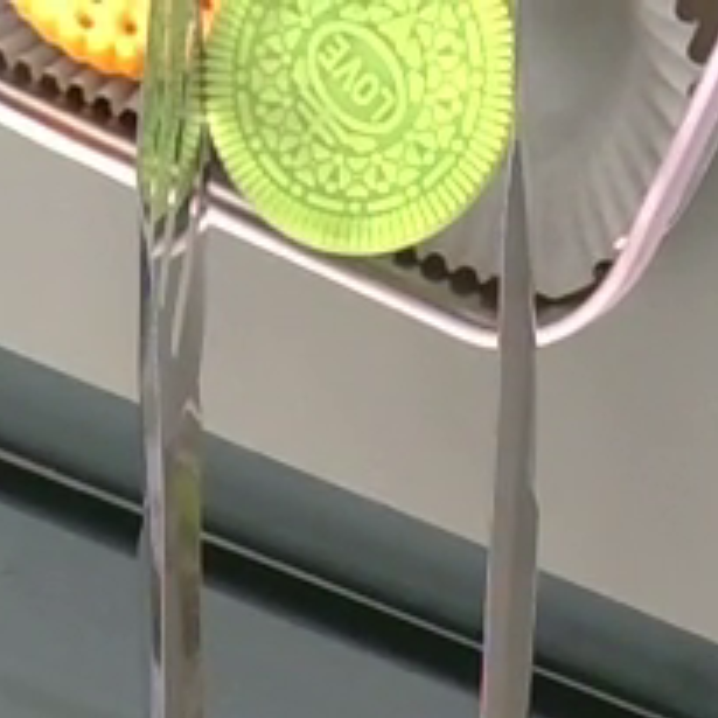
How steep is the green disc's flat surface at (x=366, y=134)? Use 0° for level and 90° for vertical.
19 degrees
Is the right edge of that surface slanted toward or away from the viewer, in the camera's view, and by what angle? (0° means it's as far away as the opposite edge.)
5 degrees toward
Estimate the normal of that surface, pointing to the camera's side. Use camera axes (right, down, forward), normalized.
(-0.09, 0.03, -1.00)
